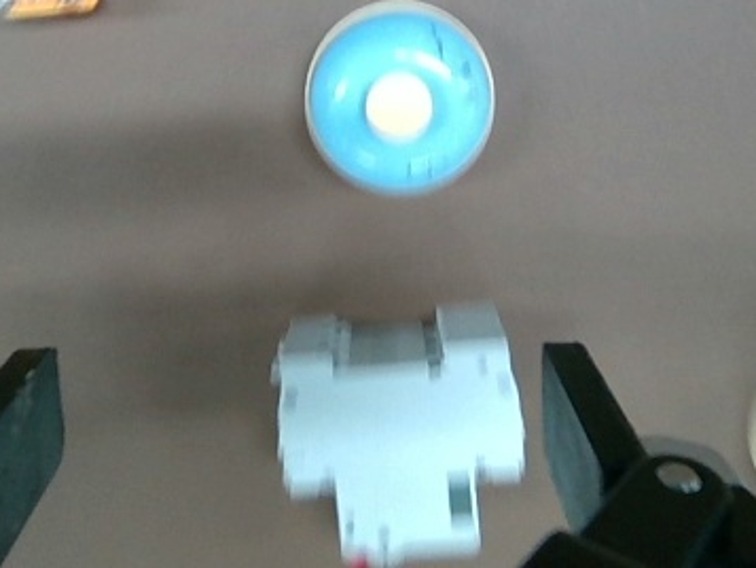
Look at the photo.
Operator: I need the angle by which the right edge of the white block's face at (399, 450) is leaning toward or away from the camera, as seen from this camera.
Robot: away by 2°
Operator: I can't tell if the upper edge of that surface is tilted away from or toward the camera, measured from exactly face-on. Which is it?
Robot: toward
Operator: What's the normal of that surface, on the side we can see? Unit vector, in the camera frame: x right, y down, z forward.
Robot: [0.01, 0.30, -0.95]
